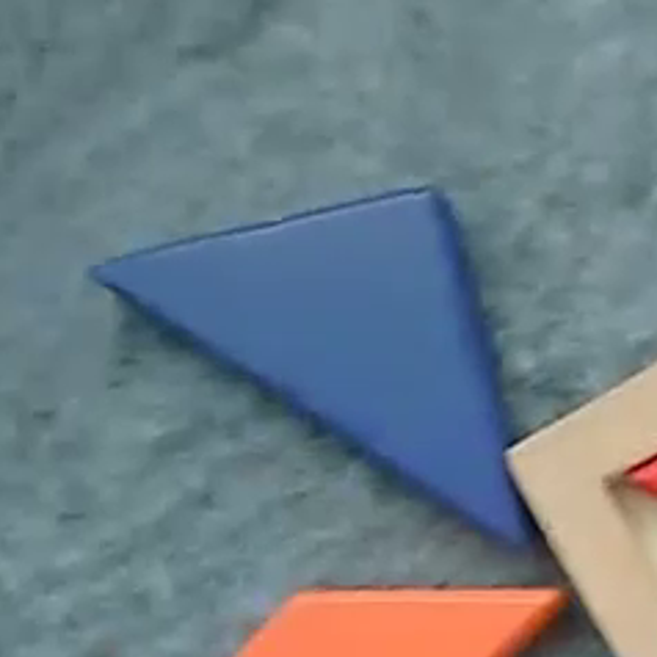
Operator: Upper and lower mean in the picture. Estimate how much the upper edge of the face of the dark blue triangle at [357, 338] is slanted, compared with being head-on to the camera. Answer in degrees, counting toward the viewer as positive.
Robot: -11
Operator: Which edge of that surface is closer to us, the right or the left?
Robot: the right edge
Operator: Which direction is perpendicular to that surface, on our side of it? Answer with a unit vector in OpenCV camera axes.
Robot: x=-0.37, y=-0.18, z=-0.91
